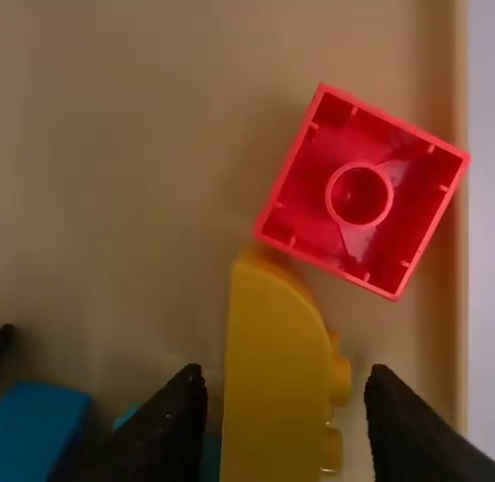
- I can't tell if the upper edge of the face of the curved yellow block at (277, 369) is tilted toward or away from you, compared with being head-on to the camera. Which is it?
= toward
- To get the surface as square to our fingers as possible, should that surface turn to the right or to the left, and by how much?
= turn it right by 1 deg
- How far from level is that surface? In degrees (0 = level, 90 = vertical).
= 2 deg
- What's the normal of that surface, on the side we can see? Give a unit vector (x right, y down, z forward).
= (-0.11, 0.14, -0.98)
